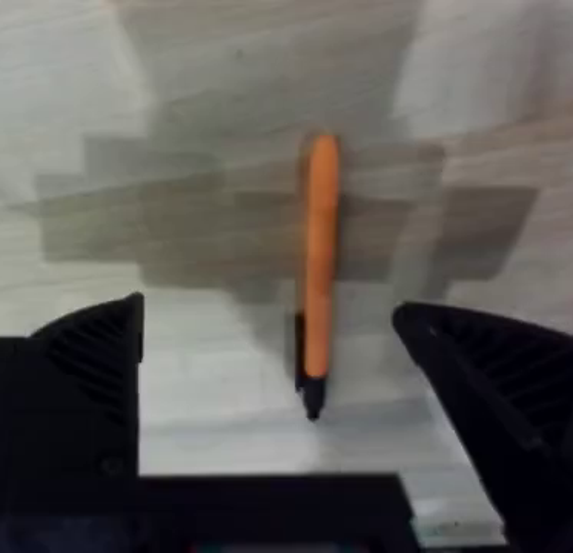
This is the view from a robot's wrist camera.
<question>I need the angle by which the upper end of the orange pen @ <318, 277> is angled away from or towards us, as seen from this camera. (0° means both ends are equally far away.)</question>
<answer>towards us by 37 degrees</answer>
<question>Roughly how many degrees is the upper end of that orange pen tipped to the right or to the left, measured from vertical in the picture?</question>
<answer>to the right by 3 degrees</answer>
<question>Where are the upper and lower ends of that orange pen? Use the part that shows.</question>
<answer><325, 134> and <311, 420></answer>
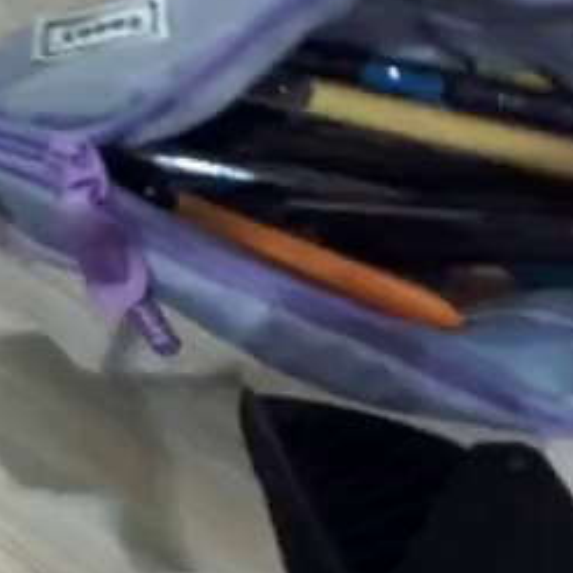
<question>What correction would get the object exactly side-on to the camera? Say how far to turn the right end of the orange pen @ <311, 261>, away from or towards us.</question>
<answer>turn it away from us by 3 degrees</answer>
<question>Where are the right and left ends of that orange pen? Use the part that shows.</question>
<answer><462, 324> and <173, 203></answer>
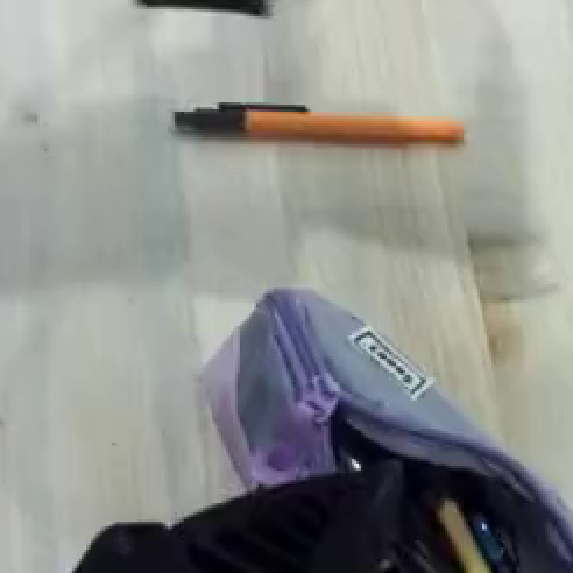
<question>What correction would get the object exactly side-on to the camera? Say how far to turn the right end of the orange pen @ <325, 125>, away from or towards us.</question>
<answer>turn it towards us by 5 degrees</answer>
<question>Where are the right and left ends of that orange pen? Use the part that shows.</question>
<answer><462, 134> and <174, 117></answer>
